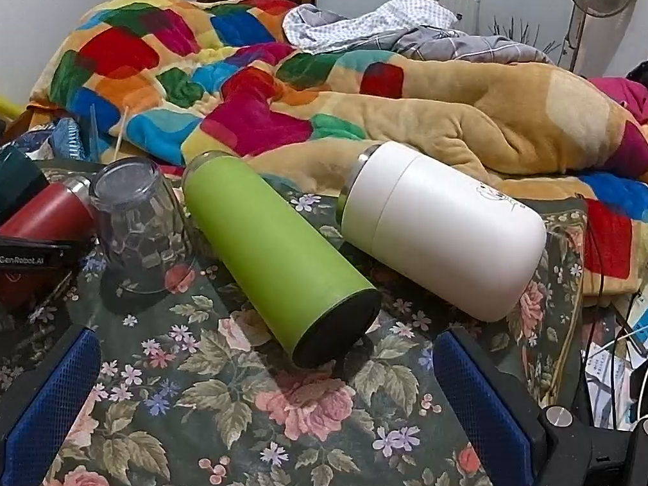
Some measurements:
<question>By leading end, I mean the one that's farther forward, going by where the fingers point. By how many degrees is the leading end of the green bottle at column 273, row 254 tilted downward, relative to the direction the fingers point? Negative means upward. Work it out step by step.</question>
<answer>Ends: upper column 196, row 158; lower column 351, row 350
Axis, lower to upper (right, down, forward): x=-0.59, y=-0.62, z=0.53
Fingers: x=-0.15, y=-0.31, z=0.94
Result: -27</answer>
